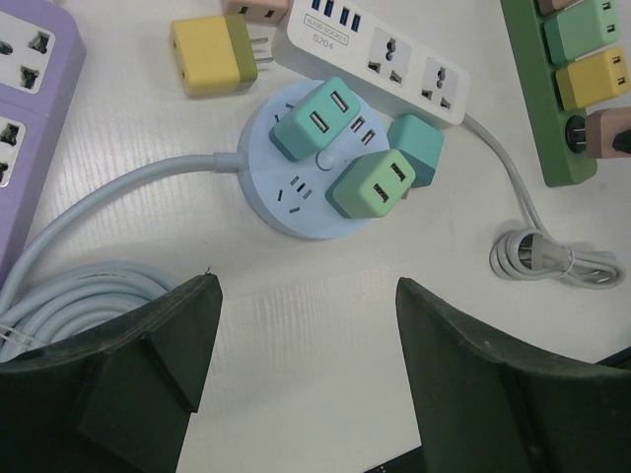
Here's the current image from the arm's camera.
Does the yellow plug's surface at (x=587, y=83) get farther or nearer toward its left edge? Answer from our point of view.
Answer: Farther.
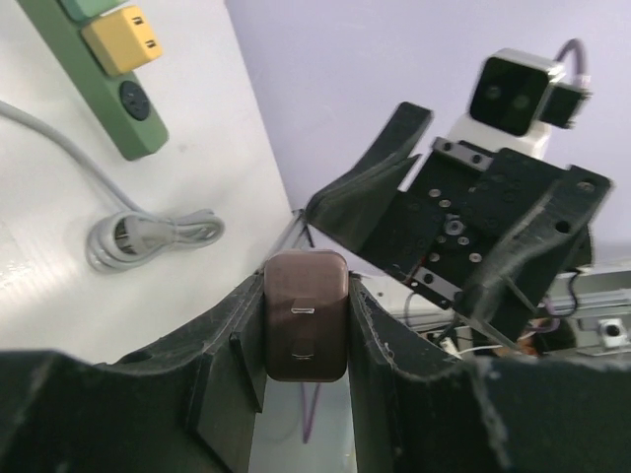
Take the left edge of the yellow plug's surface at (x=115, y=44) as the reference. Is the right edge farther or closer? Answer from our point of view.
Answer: Closer.
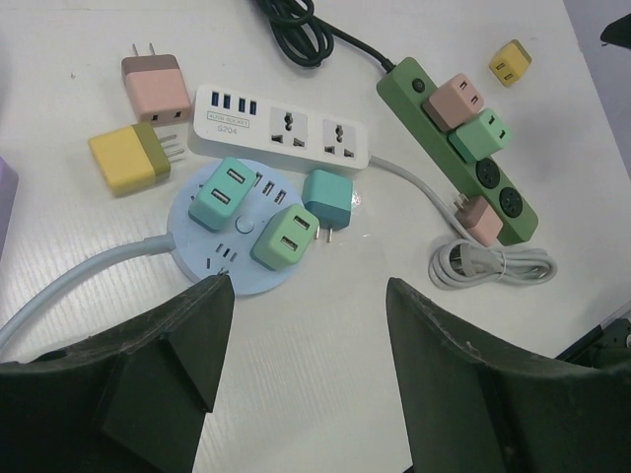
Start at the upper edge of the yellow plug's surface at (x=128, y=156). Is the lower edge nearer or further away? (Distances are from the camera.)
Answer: Nearer.
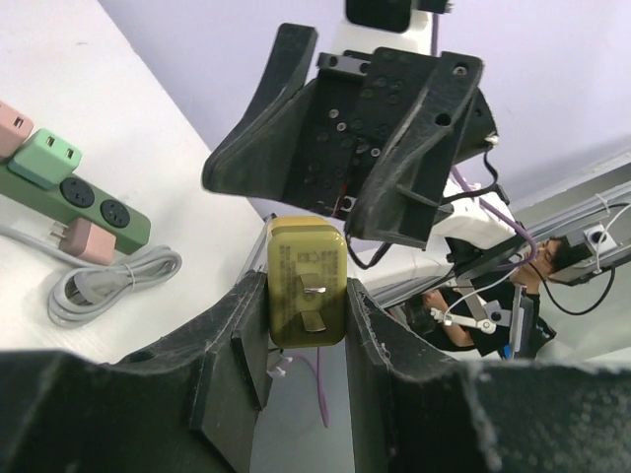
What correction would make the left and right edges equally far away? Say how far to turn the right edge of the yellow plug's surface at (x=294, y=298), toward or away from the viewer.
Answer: 0°.
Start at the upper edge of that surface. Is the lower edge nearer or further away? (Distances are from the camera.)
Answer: Further away.
